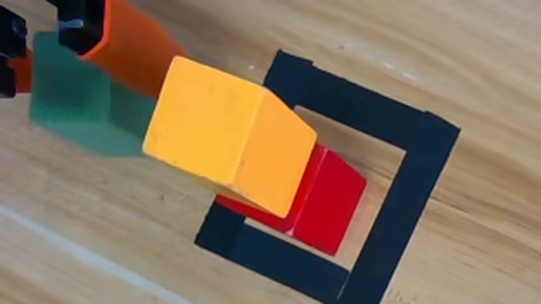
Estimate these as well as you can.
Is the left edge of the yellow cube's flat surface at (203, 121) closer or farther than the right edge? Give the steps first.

Normal (right, down, forward): x=-0.50, y=-0.33, z=-0.80
Result: farther

